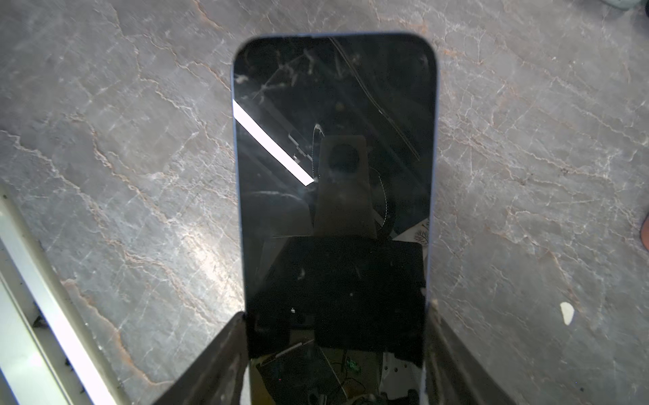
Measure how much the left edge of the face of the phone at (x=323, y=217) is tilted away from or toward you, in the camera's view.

5 degrees away

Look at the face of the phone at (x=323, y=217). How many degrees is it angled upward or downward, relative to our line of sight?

12 degrees down

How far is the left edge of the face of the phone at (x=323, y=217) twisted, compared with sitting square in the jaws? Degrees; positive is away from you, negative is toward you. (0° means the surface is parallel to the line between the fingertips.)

3

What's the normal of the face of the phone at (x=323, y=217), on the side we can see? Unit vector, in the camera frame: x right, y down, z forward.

x=-0.08, y=0.15, z=-0.99

